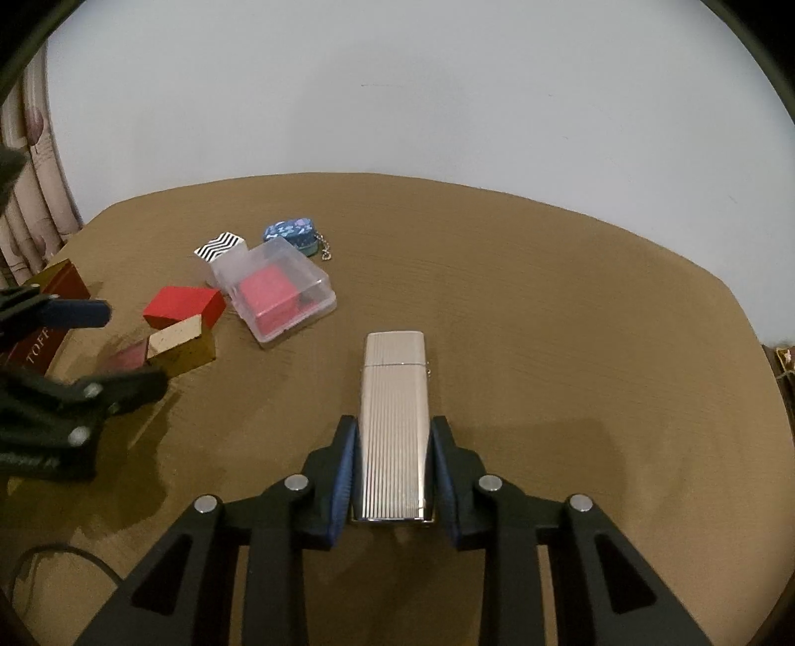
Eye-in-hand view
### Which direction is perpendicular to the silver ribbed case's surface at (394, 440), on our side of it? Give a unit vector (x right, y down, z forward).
[-0.02, -0.70, -0.71]

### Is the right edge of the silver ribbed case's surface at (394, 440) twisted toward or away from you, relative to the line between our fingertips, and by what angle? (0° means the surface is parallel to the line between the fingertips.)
2 degrees toward

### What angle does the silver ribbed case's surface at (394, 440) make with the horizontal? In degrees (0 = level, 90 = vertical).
3 degrees

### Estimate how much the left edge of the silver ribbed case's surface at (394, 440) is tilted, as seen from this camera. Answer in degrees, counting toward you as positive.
-2

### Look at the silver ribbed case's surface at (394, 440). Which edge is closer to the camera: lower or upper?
Lower

